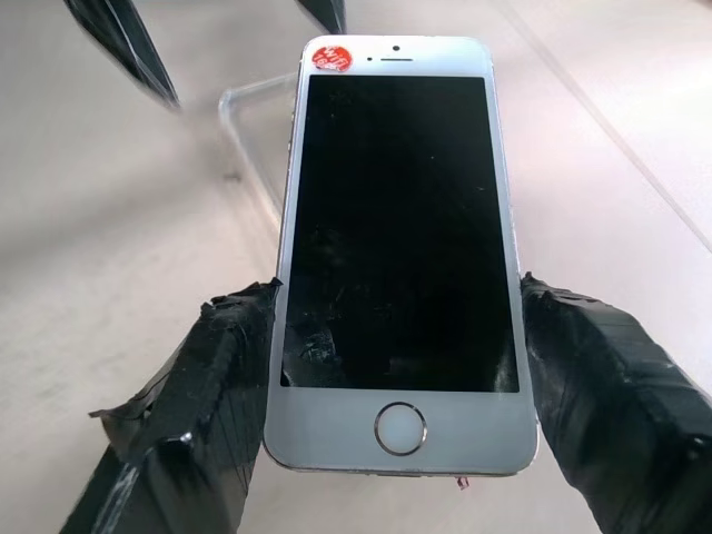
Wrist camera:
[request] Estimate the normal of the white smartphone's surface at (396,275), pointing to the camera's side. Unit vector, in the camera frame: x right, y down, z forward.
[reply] (-0.01, -0.41, -0.91)
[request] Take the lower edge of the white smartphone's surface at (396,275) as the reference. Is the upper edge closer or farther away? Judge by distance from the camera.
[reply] Farther away.
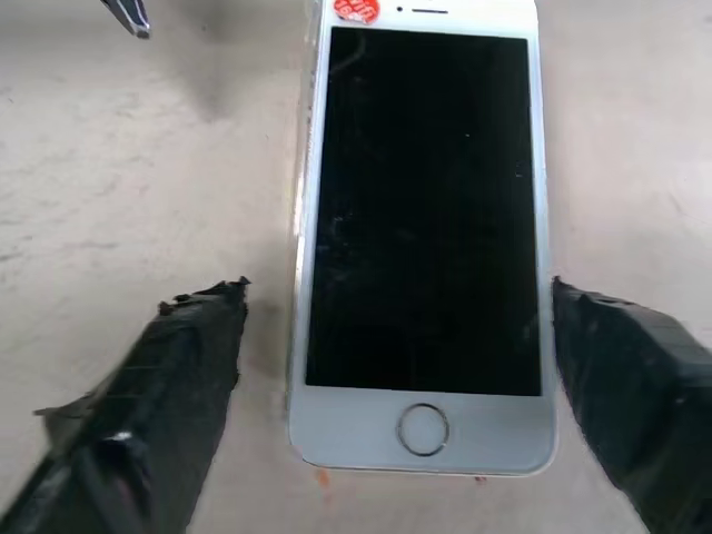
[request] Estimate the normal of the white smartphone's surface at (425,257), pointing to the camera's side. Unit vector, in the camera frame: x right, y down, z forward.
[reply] (0.04, -0.21, -0.98)
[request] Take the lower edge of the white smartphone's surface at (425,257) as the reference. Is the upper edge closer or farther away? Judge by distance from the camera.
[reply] Farther away.
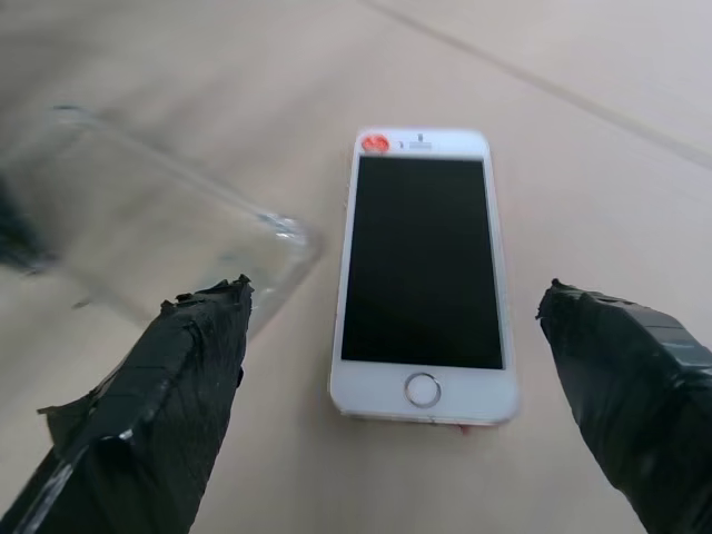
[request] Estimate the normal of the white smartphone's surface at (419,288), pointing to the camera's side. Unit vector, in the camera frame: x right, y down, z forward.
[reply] (0.00, -0.50, -0.86)
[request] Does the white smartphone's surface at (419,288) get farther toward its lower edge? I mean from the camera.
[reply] No.
